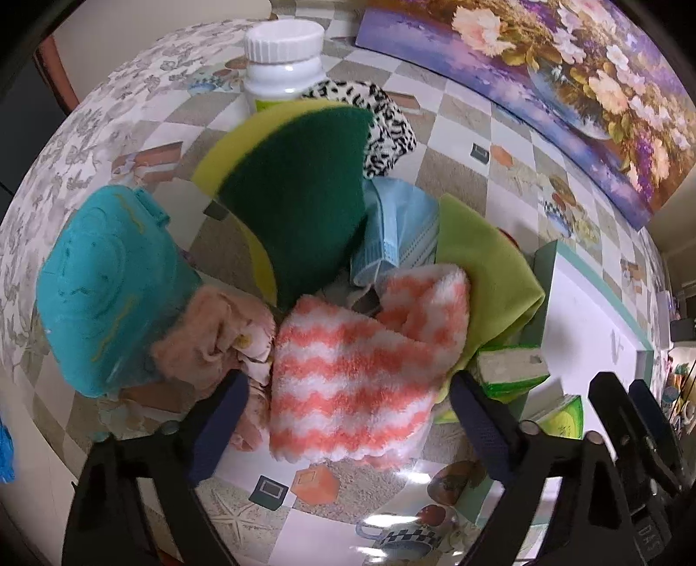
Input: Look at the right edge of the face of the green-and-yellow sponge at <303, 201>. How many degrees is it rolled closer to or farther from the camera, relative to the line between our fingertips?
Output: farther by 45°
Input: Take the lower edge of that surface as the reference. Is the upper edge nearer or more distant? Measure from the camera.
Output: nearer
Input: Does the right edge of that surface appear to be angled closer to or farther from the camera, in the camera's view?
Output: farther
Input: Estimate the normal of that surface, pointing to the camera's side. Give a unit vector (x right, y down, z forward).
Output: [0.71, 0.56, -0.43]
